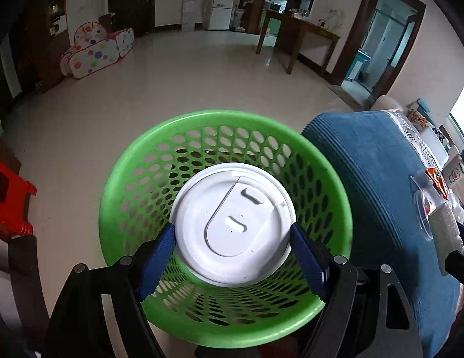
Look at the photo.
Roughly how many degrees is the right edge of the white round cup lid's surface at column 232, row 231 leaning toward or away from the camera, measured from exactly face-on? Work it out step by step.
Normal (right, down, forward): [0.06, -0.15, -0.99]
Result: 4° away
